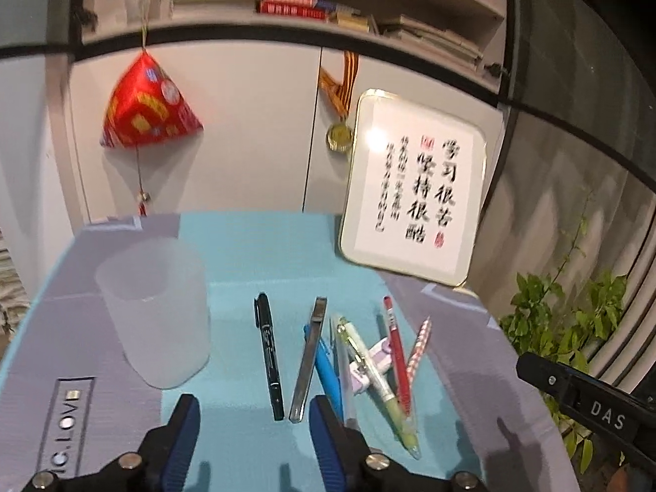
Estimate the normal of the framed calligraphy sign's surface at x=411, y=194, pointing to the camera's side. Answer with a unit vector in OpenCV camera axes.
x=0.05, y=0.07, z=-1.00
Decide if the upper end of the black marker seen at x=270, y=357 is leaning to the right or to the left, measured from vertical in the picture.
left
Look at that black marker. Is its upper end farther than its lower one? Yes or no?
yes
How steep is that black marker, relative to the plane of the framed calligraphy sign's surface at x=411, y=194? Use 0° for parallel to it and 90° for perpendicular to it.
58 deg
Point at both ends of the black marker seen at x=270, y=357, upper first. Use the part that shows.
x=259, y=293 and x=280, y=421
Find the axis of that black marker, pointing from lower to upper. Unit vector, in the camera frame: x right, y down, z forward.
x=-0.27, y=-0.54, z=0.80
